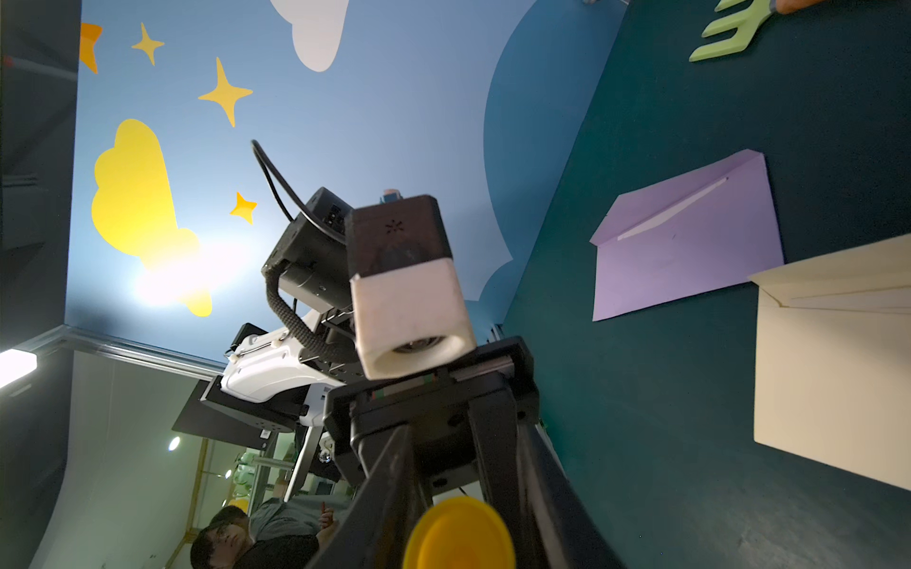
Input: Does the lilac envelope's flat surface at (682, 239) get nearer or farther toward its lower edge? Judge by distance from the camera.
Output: Nearer.
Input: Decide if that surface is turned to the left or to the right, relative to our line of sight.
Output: To the left.
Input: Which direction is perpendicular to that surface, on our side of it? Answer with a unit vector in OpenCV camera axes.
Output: (-0.94, -0.28, -0.21)
